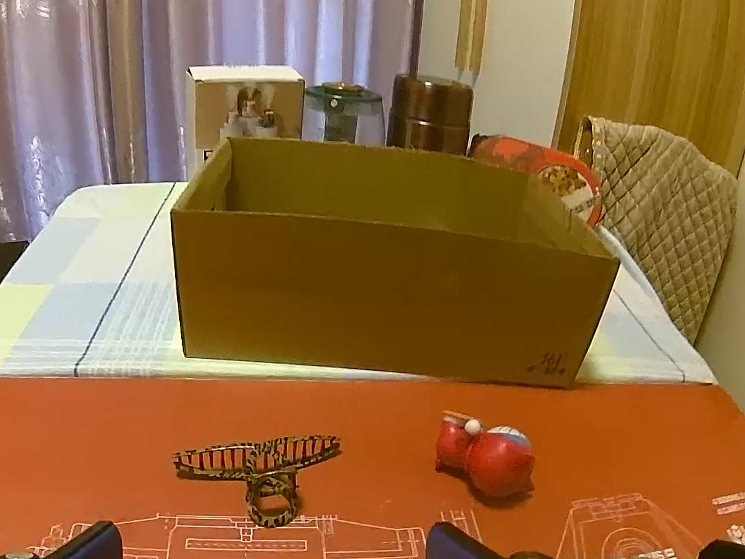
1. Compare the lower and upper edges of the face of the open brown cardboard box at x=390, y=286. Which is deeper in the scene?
the lower edge
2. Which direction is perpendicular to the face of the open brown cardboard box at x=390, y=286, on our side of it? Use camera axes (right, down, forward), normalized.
[0.07, 0.51, -0.86]
